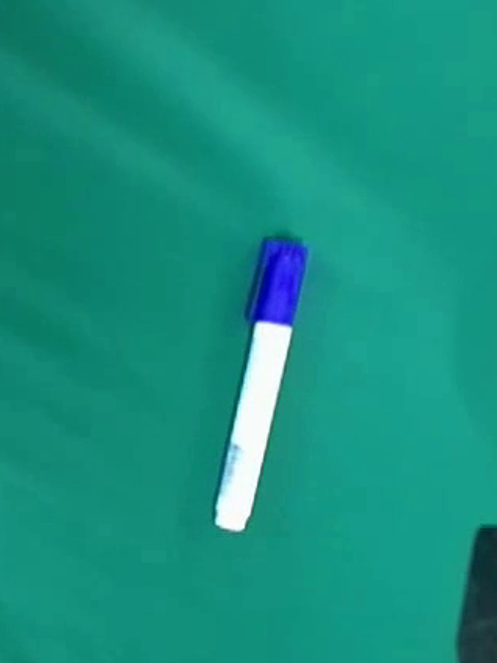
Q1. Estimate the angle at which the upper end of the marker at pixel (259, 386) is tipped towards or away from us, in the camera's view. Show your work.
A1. Ends: upper (290, 238); lower (229, 531)
Axis, lower to upper (right, down, forward): x=0.18, y=-0.98, z=-0.02
Result: towards by 4 deg

